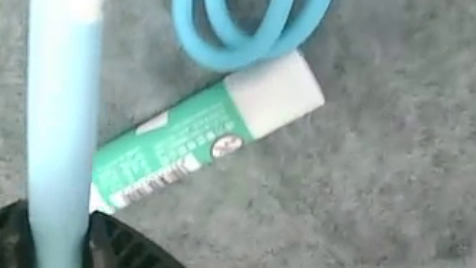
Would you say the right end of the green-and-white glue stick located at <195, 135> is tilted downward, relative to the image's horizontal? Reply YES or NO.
NO

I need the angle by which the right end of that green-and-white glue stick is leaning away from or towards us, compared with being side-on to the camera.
8° towards us

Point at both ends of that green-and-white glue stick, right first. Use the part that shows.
<312, 73> and <83, 195>

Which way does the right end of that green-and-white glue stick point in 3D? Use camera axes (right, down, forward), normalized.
(0.88, -0.47, -0.08)

